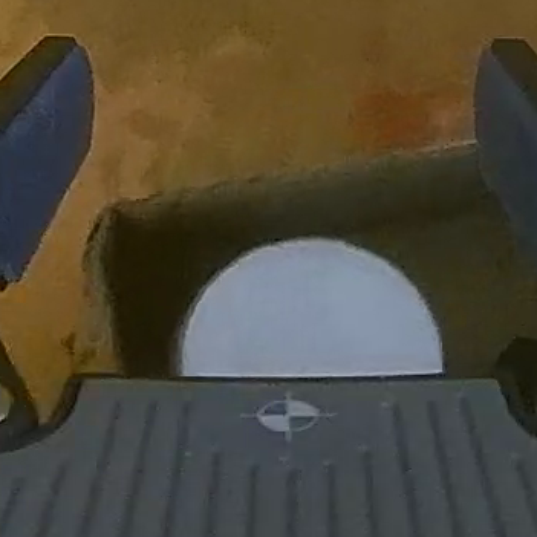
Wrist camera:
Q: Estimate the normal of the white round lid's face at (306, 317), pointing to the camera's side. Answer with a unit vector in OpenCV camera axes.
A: (0.15, -0.14, -0.98)
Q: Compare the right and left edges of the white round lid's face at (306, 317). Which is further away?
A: Right.
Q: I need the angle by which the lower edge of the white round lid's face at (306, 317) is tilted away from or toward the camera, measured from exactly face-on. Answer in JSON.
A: {"direction": "toward", "degrees": 6}
